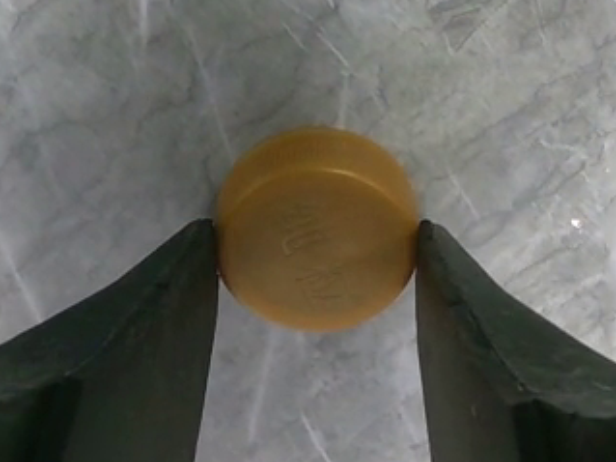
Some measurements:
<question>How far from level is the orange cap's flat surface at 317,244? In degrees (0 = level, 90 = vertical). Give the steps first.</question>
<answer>Normal (right, down, forward): (-0.02, 0.57, -0.82)
Up: (0.00, 0.56, -0.83)
Result: 1°.</answer>
